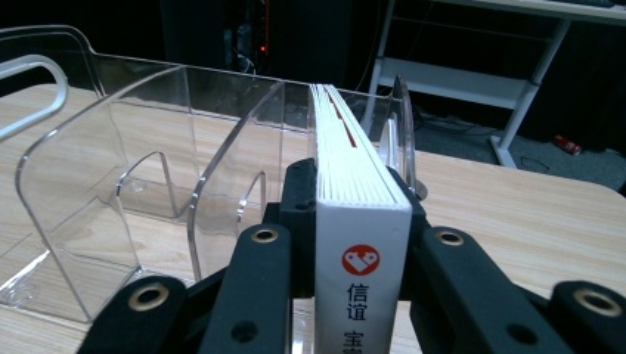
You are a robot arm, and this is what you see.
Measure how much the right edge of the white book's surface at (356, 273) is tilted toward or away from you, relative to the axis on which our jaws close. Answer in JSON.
{"direction": "away", "degrees": 1}
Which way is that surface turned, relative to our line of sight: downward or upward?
down
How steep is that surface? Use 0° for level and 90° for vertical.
70°
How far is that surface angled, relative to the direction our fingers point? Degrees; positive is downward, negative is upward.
-1
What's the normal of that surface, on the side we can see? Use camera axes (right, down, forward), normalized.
[0.02, 0.29, -0.96]
